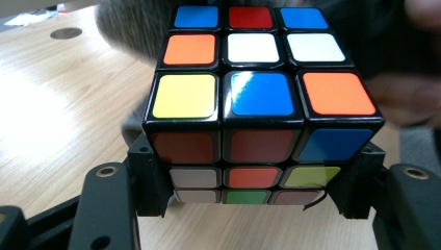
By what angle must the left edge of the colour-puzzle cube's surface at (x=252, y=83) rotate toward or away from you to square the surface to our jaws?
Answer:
0 degrees.
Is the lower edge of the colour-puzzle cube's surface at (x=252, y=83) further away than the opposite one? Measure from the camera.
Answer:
No.
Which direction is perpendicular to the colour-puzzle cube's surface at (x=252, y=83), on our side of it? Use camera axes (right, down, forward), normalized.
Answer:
x=0.00, y=-0.53, z=-0.85
